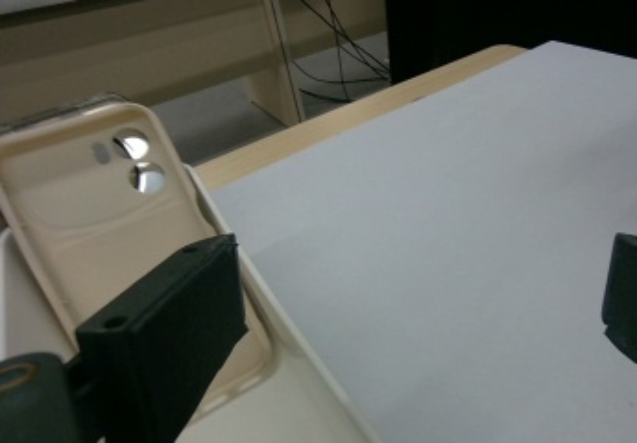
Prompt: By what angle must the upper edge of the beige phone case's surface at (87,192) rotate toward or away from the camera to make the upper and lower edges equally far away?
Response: Turn it 5° toward the camera

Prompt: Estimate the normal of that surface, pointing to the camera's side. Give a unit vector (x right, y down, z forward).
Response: x=0.23, y=-0.02, z=-0.97

